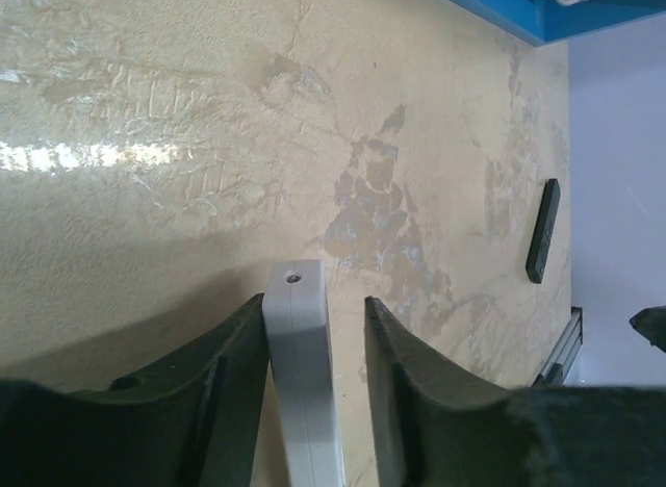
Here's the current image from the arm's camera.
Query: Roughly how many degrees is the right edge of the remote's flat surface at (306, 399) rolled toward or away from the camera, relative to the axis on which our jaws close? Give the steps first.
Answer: Normal (right, down, forward): (0.08, 0.38, -0.92)
Line between the fingertips: (1.00, 0.00, 0.00)
Result: away from the camera by 4°
